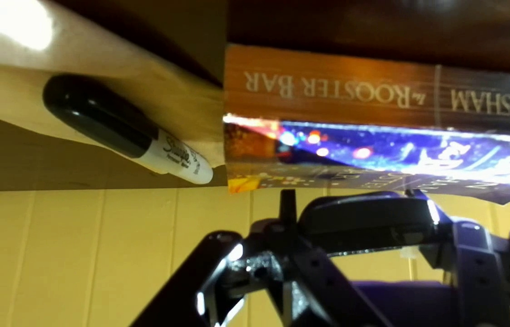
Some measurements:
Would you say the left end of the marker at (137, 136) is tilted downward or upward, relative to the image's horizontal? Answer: Up
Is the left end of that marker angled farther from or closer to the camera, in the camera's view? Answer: Closer
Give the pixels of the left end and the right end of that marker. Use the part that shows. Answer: (47, 81) and (210, 180)
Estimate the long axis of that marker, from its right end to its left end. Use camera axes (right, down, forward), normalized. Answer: (-0.25, -0.28, -0.92)
